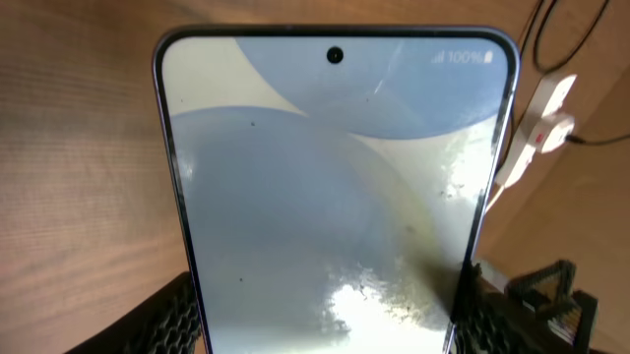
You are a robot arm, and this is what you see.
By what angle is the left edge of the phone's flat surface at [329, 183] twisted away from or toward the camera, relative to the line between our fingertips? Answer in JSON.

{"direction": "none", "degrees": 0}

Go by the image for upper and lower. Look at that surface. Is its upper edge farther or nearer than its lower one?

Nearer

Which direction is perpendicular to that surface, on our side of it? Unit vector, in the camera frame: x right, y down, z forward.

(-0.01, 0.38, -0.93)

